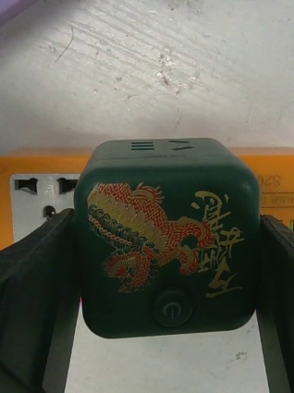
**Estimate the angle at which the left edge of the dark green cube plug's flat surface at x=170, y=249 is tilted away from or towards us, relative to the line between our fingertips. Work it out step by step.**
Normal (right, down, forward): x=-0.01, y=0.24, z=-0.97
Line between the fingertips: x=1.00, y=0.00, z=-0.07
Result: towards by 3 degrees

